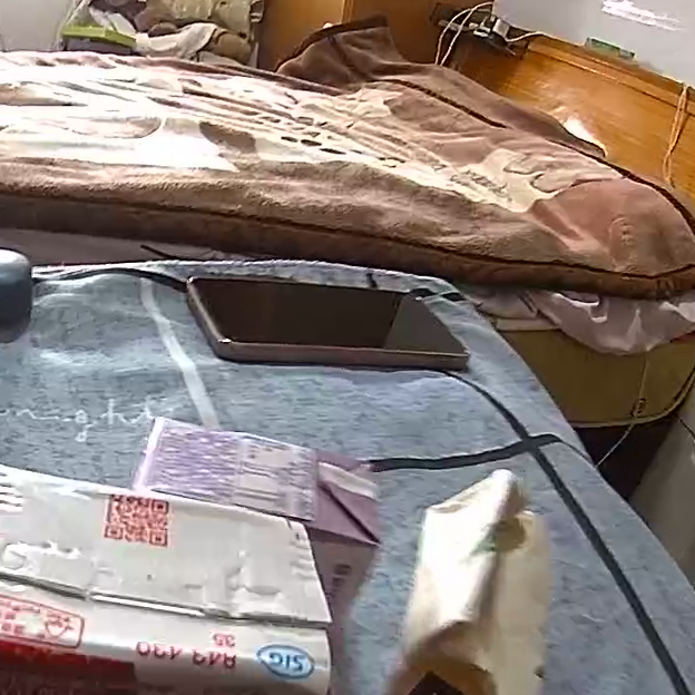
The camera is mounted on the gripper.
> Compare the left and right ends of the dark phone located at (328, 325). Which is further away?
right
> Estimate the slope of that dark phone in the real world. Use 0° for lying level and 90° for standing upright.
1°
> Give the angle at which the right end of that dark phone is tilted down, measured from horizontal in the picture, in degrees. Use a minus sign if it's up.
5
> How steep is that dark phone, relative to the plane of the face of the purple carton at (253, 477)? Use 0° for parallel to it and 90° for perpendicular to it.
1°
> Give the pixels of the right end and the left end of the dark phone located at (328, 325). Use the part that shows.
(469, 341) and (185, 315)
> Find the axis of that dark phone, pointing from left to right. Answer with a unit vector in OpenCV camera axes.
[0.89, 0.06, 0.45]
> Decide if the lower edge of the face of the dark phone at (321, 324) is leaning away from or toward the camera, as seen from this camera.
toward
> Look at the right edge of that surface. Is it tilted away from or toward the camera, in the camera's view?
away
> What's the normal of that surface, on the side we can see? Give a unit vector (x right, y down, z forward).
[0.30, -0.83, -0.48]
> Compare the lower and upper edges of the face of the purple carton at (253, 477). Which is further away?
upper
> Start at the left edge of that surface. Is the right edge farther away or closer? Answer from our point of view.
farther away
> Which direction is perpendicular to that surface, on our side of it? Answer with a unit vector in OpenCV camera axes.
[0.28, -0.83, -0.49]
